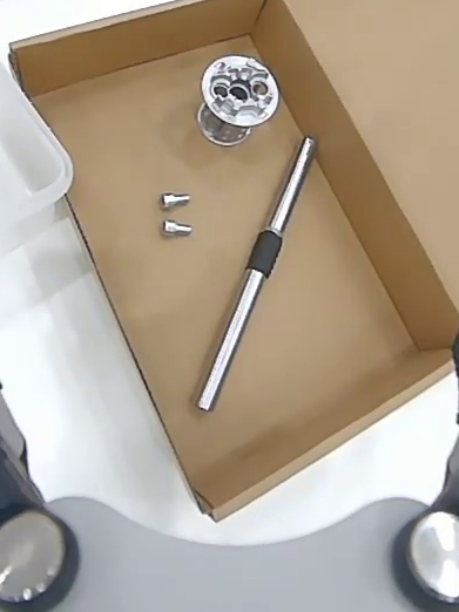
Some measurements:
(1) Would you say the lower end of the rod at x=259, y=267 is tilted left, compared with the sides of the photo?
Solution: yep
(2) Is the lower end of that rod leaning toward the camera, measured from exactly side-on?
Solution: yep
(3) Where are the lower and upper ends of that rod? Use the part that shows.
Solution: x=202, y=410 and x=311, y=137
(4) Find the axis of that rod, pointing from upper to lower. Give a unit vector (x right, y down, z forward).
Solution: (-0.38, 0.91, -0.16)
